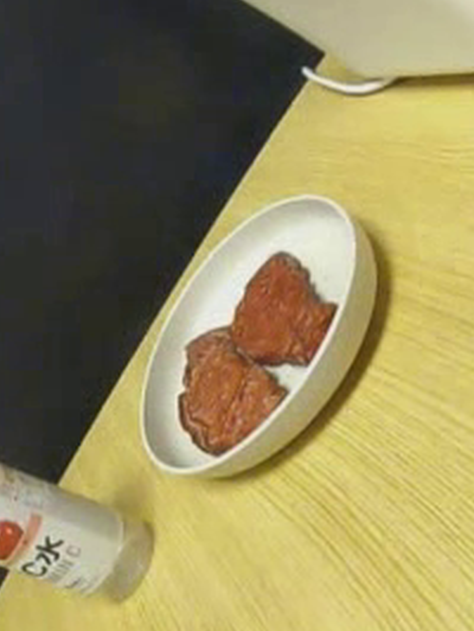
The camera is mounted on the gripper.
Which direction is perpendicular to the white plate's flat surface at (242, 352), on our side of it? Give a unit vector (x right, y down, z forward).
(-0.78, -0.44, -0.45)
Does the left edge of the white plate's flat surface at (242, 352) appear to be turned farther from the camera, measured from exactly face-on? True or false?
true
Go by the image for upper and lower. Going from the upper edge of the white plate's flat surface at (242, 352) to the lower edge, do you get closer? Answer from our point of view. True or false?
true
